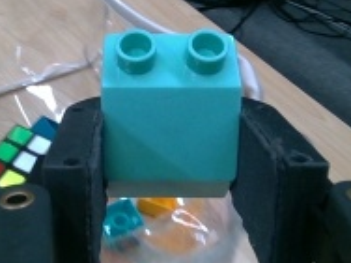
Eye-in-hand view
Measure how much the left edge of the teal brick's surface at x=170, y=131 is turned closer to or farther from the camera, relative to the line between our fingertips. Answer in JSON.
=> {"direction": "farther", "degrees": 2}
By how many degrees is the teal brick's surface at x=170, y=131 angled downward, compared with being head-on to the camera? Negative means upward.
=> 20
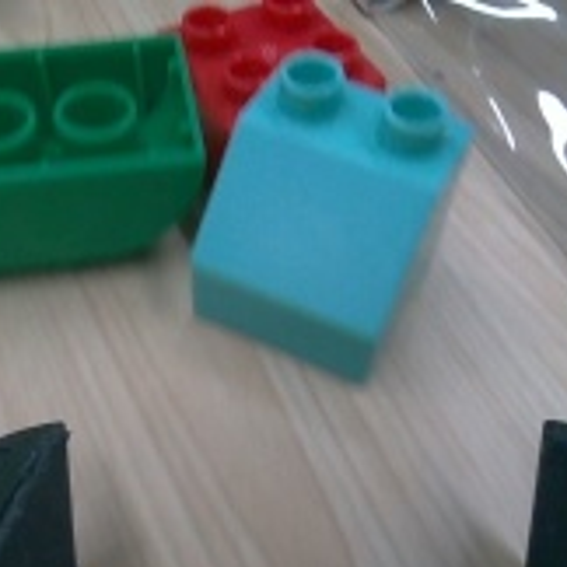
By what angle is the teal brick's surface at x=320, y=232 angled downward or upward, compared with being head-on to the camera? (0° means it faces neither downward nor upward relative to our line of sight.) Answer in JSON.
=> {"direction": "down", "degrees": 1}
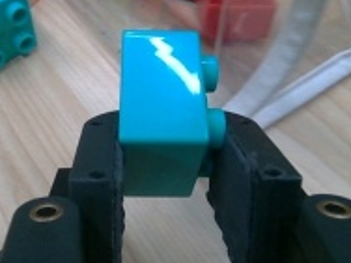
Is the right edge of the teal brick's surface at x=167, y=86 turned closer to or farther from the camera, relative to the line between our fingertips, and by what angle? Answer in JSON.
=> {"direction": "closer", "degrees": 2}
